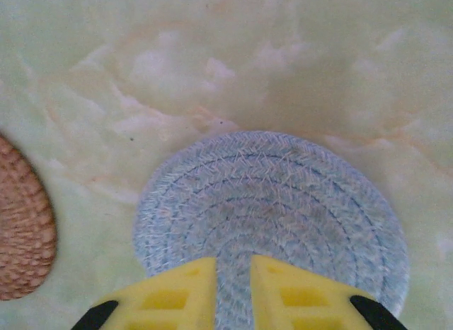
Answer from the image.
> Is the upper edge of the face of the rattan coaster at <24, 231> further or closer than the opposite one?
Closer
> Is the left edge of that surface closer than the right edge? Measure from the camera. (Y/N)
N
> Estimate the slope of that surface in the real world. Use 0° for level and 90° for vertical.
1 degree
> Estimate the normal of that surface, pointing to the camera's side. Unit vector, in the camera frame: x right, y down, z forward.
x=-0.25, y=0.26, z=-0.93
